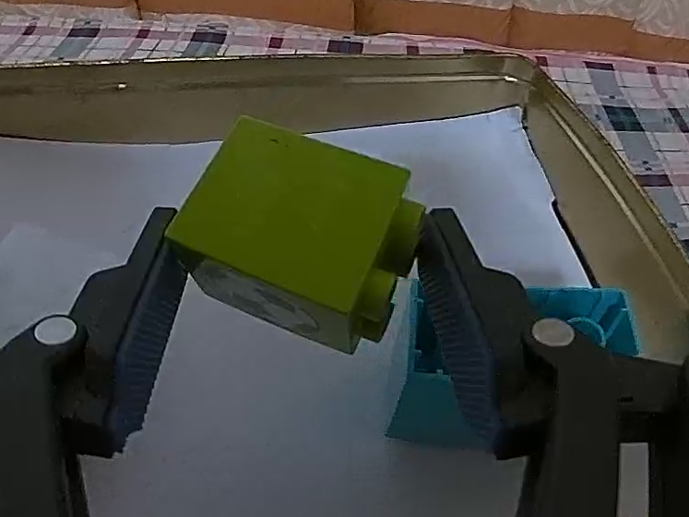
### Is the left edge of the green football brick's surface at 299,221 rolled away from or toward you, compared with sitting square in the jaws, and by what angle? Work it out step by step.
Normal (right, down, forward): [-0.05, -0.31, -0.95]
Line between the fingertips: [1.00, -0.01, 0.08]
Result: away by 7°

